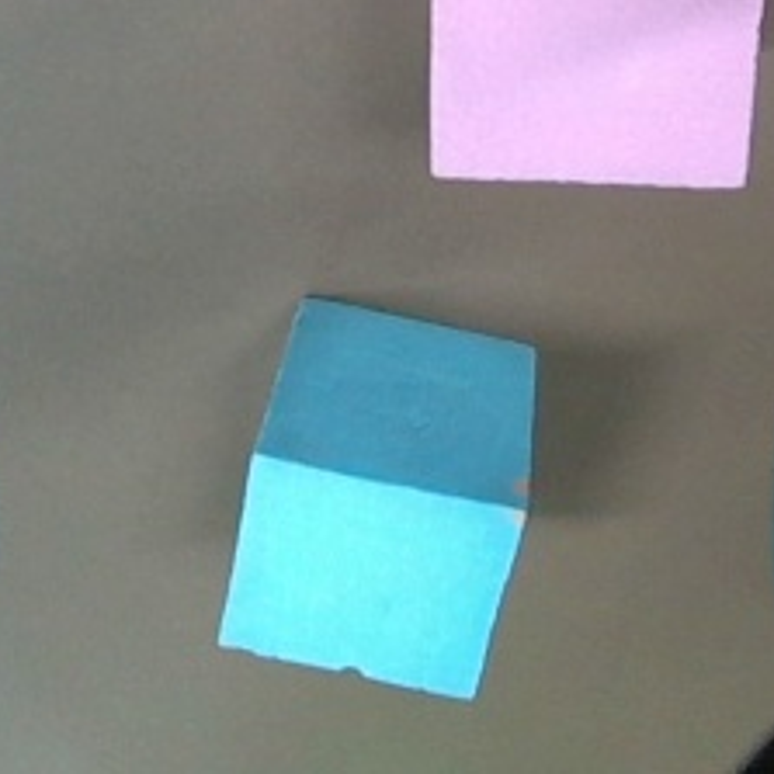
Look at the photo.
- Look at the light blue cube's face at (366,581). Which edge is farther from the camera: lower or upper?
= lower
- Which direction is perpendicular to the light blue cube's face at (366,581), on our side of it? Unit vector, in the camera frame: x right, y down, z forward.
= x=-0.12, y=0.61, z=-0.78
